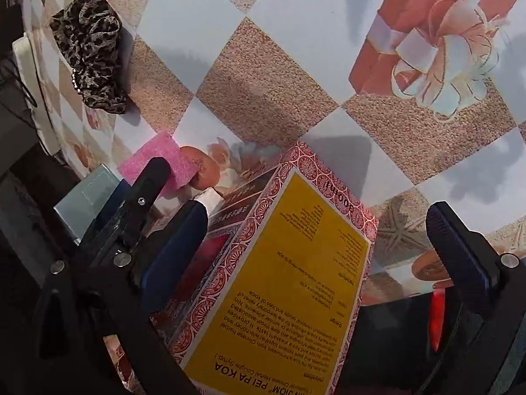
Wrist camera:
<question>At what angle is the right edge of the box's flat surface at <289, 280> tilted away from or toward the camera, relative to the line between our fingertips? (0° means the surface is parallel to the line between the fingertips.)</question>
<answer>43 deg away</answer>
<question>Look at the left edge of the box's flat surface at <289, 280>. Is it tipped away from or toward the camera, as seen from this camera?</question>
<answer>toward</answer>
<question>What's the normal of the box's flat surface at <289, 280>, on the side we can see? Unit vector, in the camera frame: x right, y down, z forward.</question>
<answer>[0.56, -0.30, -0.77]</answer>
